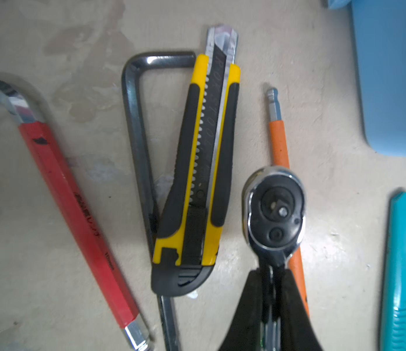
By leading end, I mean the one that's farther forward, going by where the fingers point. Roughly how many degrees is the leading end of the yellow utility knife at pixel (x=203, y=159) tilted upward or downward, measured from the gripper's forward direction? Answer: 63 deg up
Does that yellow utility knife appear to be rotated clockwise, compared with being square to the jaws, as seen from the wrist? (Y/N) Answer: Y
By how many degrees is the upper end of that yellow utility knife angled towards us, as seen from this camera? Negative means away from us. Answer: 0
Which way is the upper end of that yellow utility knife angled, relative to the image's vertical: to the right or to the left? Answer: right
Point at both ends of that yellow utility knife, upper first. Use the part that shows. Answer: (x=226, y=26) and (x=180, y=296)
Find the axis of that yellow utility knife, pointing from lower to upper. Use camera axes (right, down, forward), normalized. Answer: [0.17, -0.98, -0.07]
